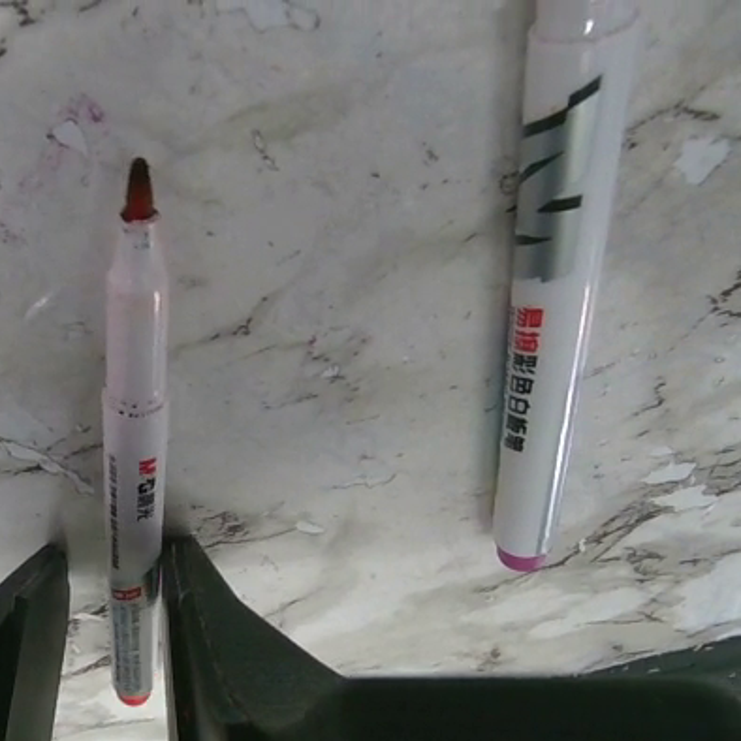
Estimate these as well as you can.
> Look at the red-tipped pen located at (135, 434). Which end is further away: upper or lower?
the lower end
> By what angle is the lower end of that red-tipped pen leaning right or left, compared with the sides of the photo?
left by 1°
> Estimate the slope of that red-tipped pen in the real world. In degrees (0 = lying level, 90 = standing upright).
4°
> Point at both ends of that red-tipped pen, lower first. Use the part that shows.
(131, 704) and (140, 158)
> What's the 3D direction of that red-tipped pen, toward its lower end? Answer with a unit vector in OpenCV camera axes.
x=-0.21, y=0.79, z=0.57
